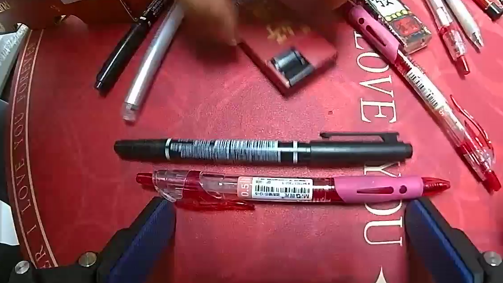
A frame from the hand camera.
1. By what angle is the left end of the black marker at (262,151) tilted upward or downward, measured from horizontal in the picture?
0 degrees
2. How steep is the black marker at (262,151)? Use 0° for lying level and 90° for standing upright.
1 degree
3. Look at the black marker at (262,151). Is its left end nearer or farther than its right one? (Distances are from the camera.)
farther
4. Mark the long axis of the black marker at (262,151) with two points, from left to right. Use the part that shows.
(114,149) and (412,147)
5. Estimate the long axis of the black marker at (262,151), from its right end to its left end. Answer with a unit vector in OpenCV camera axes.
x=-0.99, y=0.01, z=0.15
